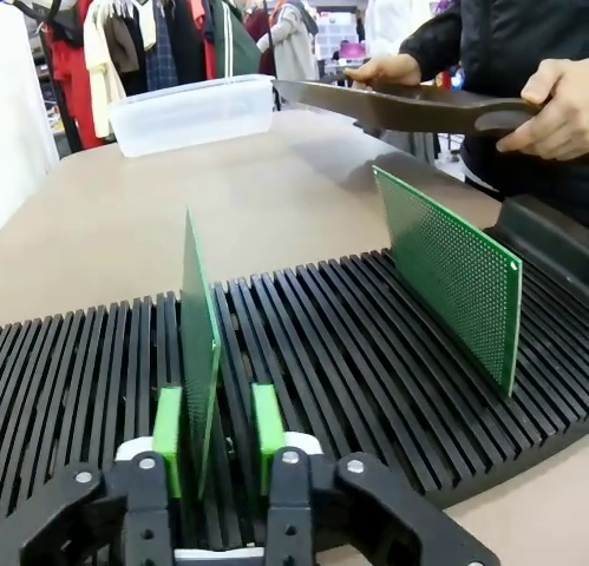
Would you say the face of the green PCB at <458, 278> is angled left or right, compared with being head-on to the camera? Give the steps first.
Normal (right, down, forward): (-0.91, 0.41, -0.07)
Result: Left.
